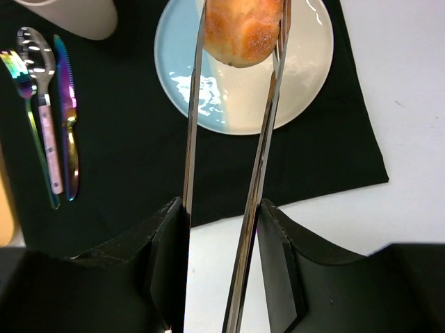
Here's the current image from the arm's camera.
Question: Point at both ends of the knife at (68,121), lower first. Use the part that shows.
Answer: (73,199) and (62,36)

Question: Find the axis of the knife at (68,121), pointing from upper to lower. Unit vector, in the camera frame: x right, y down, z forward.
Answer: (0.07, 1.00, 0.02)

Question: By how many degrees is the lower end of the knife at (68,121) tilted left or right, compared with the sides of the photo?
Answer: 4° right

